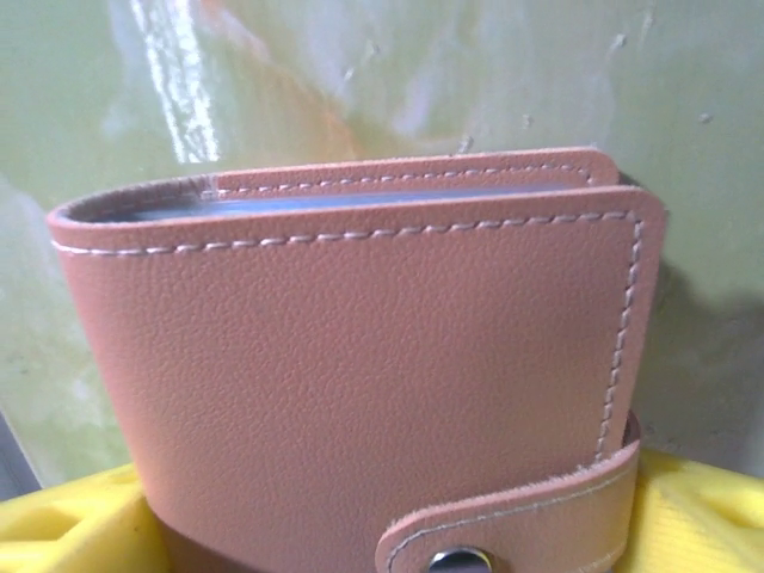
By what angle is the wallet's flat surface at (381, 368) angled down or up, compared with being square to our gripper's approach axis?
up by 3°
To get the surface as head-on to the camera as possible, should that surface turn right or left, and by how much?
turn it left by 4°
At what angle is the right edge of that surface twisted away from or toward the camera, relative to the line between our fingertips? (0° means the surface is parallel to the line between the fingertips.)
away from the camera by 4°
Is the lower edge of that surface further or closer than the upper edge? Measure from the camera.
further
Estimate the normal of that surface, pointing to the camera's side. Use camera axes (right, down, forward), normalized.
x=0.06, y=0.37, z=-0.93
